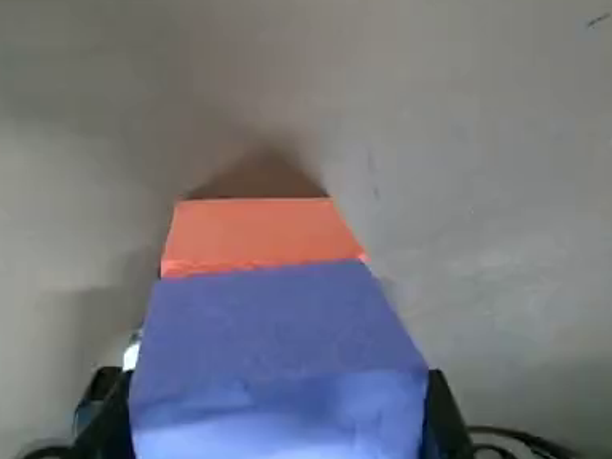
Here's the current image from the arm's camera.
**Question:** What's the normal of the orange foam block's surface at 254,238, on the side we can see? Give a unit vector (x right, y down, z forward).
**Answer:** x=0.02, y=-0.95, z=-0.30

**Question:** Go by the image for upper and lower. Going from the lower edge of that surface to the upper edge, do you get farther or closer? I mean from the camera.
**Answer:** farther

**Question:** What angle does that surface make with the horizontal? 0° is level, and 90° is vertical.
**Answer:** 89 degrees

